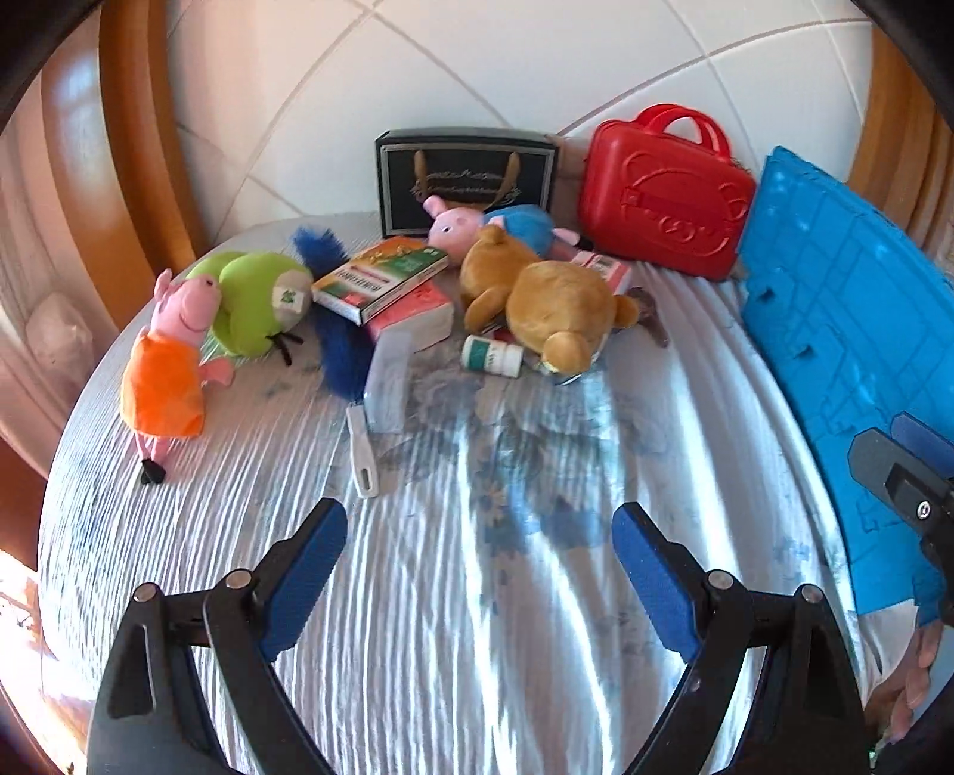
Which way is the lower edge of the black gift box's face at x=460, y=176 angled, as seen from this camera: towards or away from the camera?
Away
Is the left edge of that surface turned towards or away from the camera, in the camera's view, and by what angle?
Away by 3 deg
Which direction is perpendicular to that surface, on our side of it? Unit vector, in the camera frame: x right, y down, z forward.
[-0.02, 0.72, -0.69]
